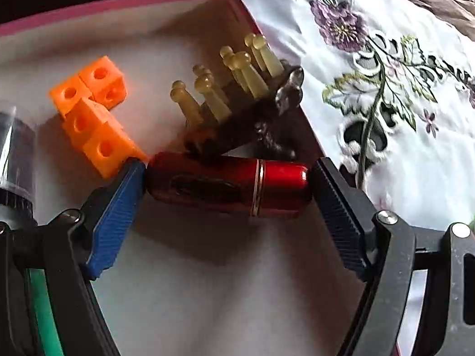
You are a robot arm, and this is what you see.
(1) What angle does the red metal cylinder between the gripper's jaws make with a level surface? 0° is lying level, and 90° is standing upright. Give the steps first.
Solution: Ends: left (145,176); right (311,191)
Axis, right to left (right, down, forward): (-1.00, -0.09, -0.04)
Up: (0.24, -0.25, -0.94)
Result: 10 degrees
